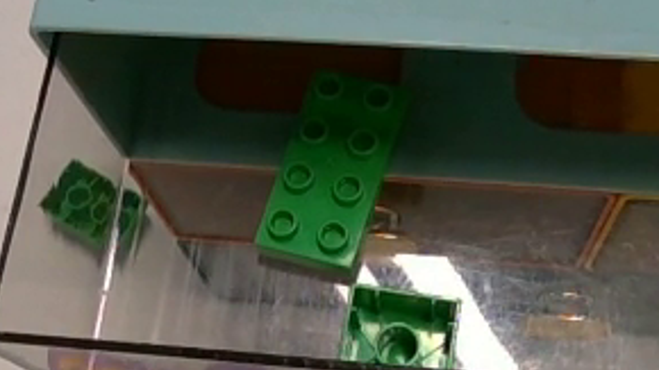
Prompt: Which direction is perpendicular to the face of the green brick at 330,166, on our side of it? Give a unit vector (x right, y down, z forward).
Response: (-0.07, -0.39, -0.92)

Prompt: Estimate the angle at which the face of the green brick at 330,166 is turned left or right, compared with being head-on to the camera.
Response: left by 4 degrees

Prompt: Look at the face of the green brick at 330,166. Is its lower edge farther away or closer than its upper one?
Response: closer

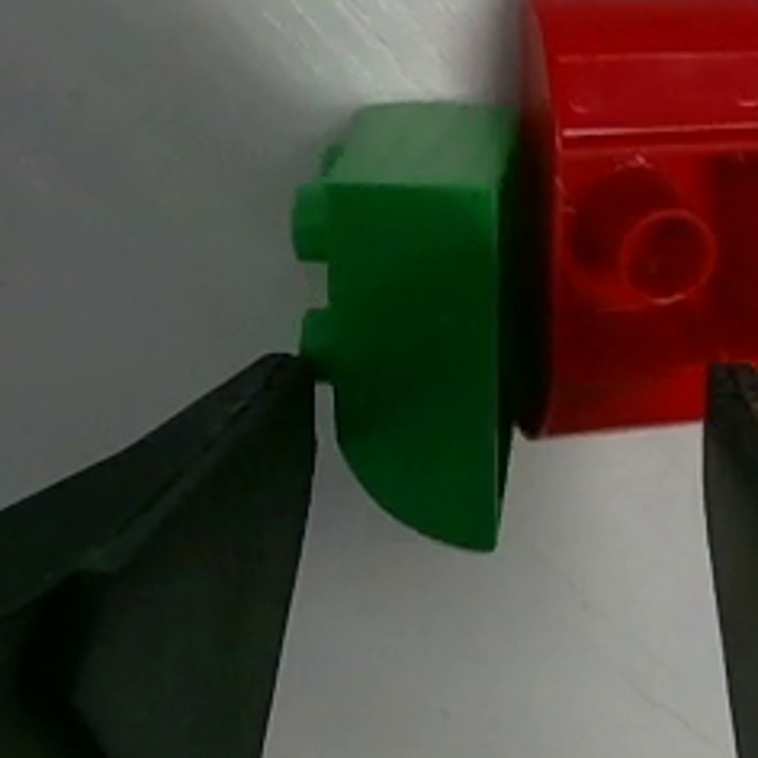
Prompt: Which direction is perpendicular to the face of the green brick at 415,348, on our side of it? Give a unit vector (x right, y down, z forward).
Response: (-0.18, 0.42, -0.89)

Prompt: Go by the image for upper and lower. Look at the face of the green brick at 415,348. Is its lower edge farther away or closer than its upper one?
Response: farther away

